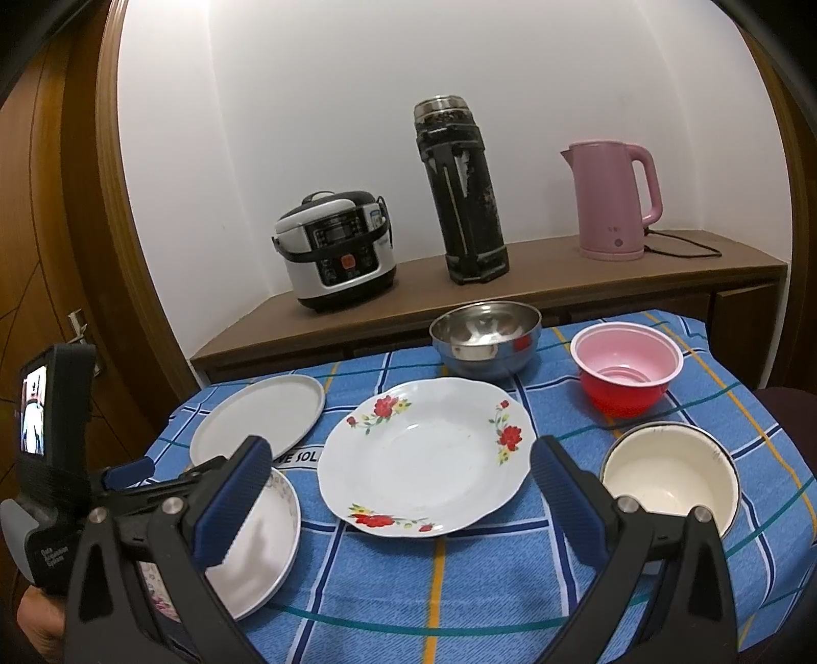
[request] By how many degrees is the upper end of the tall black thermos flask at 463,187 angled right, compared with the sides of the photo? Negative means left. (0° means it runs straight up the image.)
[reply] -13
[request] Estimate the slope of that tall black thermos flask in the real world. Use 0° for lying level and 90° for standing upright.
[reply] 89°.
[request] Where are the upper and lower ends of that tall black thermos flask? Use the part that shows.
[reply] 438,95 and 481,283
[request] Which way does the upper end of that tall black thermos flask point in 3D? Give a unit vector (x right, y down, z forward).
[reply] (-0.22, -0.90, -0.38)
